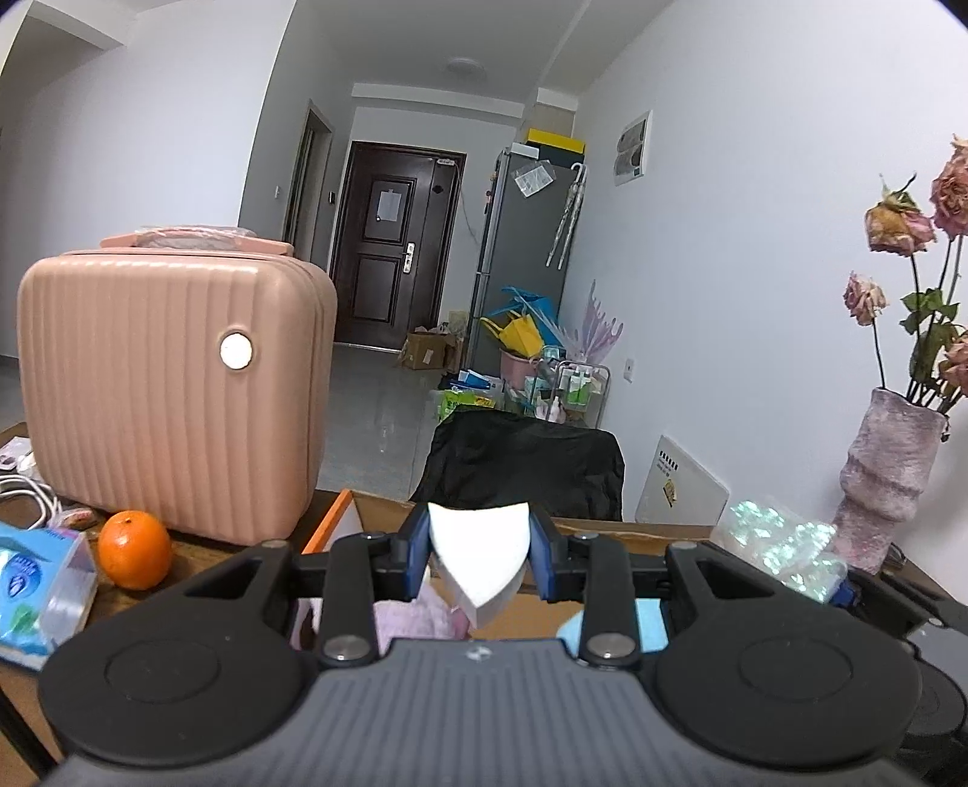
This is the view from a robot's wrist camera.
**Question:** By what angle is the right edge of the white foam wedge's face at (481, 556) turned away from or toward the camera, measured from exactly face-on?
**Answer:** Toward the camera by 2°

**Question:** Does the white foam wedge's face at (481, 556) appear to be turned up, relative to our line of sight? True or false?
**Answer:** True

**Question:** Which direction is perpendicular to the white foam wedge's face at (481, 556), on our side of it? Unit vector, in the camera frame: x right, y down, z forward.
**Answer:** (-0.02, -0.82, -0.57)

